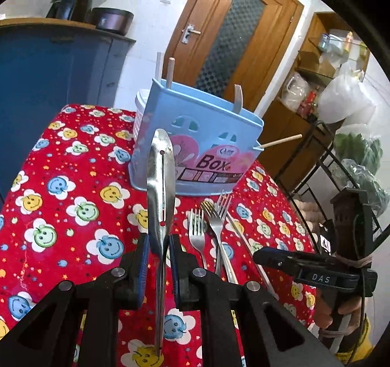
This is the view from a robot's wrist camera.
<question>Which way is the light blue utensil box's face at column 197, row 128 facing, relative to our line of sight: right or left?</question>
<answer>Right.</answer>
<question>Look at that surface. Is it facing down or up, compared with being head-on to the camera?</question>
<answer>Down.</answer>
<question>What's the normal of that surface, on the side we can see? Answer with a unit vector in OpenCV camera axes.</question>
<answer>[0.32, 0.72, -0.62]</answer>
